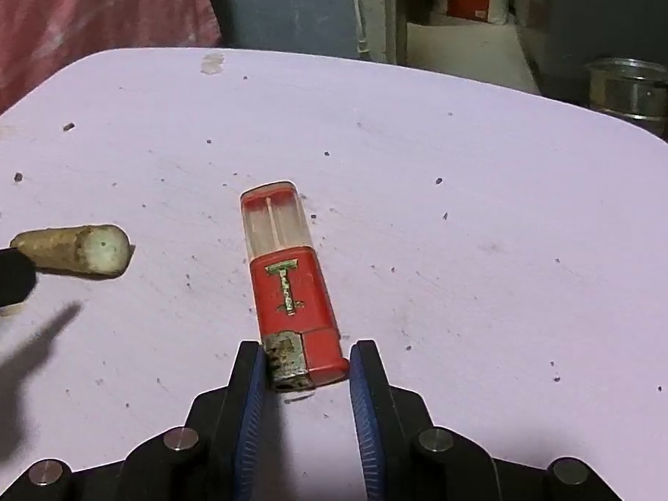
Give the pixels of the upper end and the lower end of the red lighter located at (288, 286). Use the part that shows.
(265, 185) and (311, 388)
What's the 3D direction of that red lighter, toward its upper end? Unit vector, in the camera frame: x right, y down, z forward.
(-0.24, -0.73, 0.64)
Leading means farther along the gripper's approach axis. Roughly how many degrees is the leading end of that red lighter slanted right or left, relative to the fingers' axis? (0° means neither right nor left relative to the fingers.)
left by 13 degrees
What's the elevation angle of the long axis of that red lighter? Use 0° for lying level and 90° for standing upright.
1 degree
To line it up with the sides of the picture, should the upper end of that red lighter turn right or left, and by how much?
turn it right by 13 degrees
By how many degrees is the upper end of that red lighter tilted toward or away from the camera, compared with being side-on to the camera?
away by 39 degrees
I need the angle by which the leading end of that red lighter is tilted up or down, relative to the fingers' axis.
up by 32 degrees
